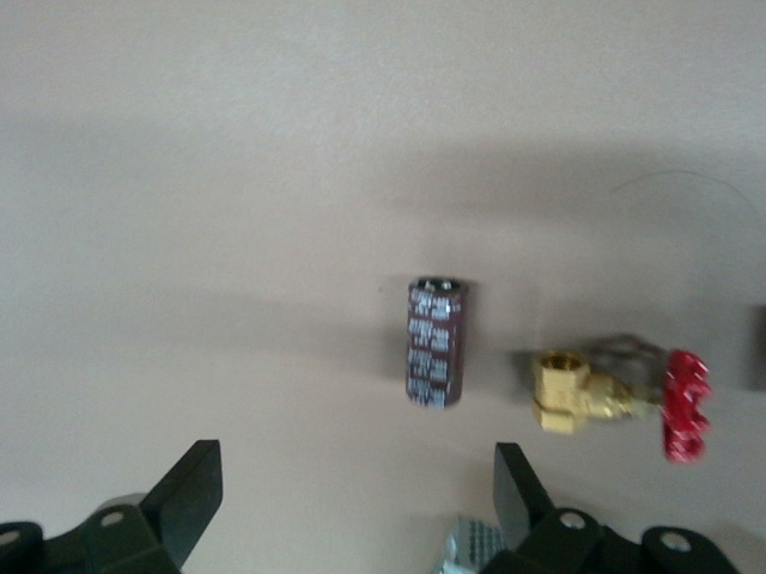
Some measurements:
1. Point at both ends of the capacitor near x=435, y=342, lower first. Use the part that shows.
x=433, y=408 and x=438, y=278
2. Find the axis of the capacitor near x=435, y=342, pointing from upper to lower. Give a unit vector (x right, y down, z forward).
[0.00, 0.95, 0.30]
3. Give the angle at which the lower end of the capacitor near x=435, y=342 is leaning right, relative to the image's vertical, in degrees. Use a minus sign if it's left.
-2
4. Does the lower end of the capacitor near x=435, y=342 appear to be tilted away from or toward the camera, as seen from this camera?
away
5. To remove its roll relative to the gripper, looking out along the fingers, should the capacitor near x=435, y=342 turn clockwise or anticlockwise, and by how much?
turn it 2 degrees anticlockwise
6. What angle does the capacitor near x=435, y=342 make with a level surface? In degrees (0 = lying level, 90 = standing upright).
0 degrees
